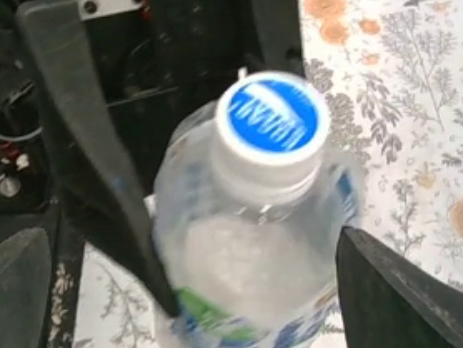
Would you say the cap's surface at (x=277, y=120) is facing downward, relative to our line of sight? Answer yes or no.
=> No.
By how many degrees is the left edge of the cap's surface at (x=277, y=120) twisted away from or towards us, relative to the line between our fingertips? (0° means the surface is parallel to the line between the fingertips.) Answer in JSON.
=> {"direction": "away", "degrees": 2}
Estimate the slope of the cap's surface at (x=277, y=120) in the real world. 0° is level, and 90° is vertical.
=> 3°.
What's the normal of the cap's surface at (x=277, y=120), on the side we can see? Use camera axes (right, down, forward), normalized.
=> [0.01, -0.47, -0.88]
